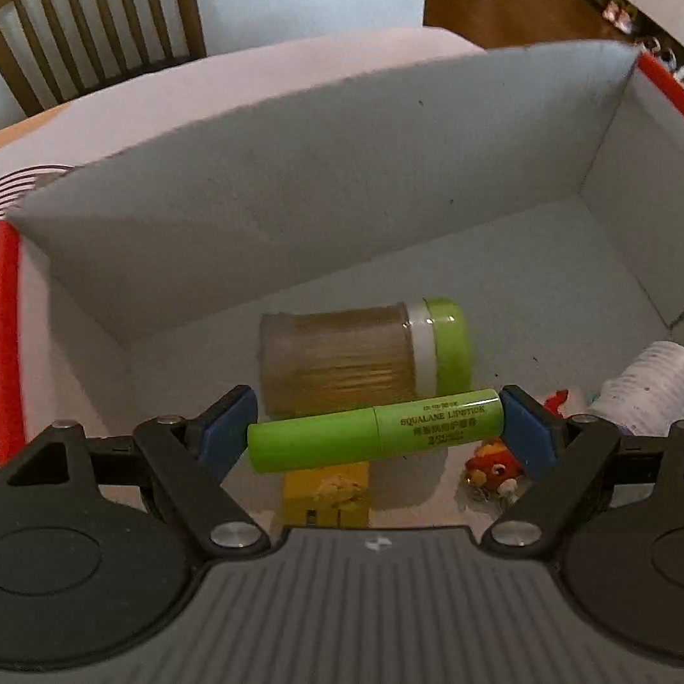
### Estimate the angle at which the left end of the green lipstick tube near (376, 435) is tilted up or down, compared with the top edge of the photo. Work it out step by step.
Ends: left (247, 453); right (503, 408)
Result: Down by 10 degrees.

